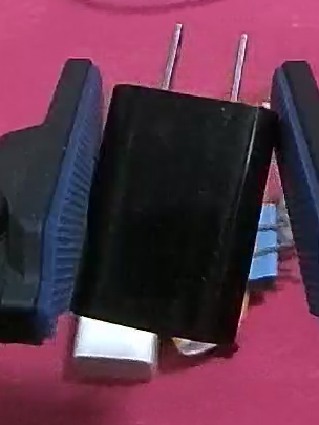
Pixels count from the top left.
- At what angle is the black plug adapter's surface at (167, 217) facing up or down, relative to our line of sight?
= 1 degree up
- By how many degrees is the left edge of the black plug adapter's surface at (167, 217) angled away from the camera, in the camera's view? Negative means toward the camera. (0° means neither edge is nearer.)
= 5
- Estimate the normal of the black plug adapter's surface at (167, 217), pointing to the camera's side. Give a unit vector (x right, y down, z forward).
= [-0.10, -0.03, -0.99]
